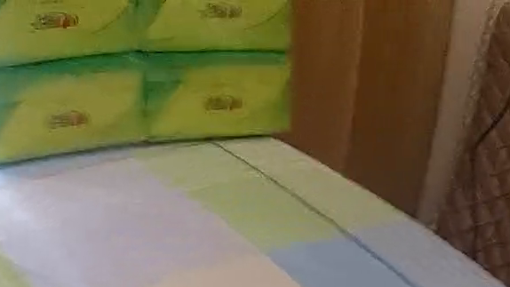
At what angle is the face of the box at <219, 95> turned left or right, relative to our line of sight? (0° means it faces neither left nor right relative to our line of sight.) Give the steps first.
Normal (right, down, forward): (0.43, 0.29, -0.85)
Result: Right by 24°
